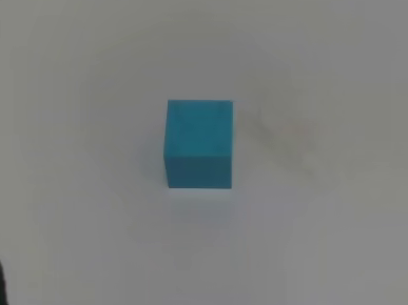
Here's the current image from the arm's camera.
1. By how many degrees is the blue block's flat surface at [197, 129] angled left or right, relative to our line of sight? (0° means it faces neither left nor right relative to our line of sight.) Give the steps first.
Normal (right, down, forward): [-0.01, -0.52, -0.86]
Result: left by 1°
